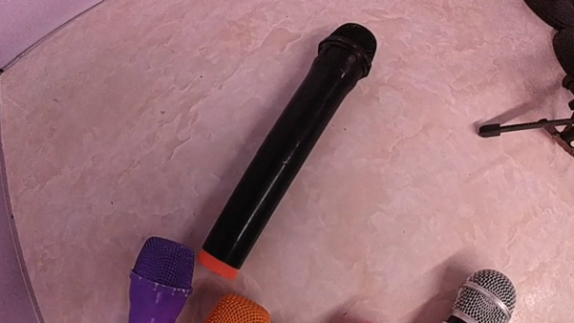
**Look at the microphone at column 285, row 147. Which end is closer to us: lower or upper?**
lower

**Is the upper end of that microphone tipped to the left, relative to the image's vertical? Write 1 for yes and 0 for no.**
0

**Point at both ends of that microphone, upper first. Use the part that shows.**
column 363, row 27 and column 213, row 270

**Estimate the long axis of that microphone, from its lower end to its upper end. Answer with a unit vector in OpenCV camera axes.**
(0.50, -0.83, 0.24)

